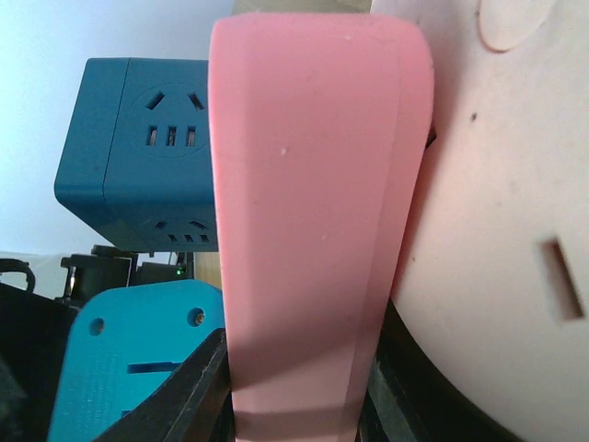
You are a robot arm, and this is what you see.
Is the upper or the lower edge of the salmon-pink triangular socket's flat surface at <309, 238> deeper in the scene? lower
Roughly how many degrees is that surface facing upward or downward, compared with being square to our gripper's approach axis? 3 degrees down
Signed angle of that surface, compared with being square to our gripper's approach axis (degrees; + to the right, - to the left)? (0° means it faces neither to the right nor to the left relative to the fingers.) 0
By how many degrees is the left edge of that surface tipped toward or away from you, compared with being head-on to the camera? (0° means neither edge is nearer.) 2 degrees toward
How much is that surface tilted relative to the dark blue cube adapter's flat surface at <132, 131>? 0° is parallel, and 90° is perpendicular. 48 degrees
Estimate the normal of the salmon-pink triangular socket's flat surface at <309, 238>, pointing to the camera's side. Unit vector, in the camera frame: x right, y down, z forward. [-0.01, 0.48, -0.88]
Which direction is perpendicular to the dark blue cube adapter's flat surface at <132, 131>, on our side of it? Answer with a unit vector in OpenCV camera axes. [0.04, -0.33, -0.94]
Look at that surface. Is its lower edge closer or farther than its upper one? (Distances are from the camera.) closer
